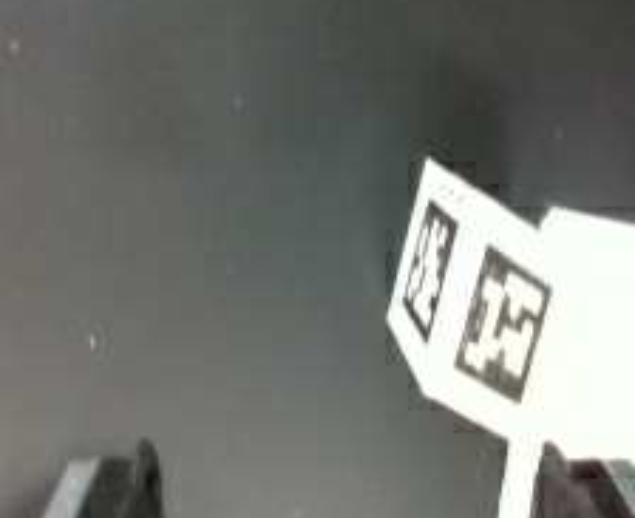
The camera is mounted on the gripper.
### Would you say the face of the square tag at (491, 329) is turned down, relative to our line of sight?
Yes

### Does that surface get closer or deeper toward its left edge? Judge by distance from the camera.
Closer

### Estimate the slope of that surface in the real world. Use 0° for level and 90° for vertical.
0 degrees

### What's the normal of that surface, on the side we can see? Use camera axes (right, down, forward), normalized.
[0.15, 0.26, -0.96]

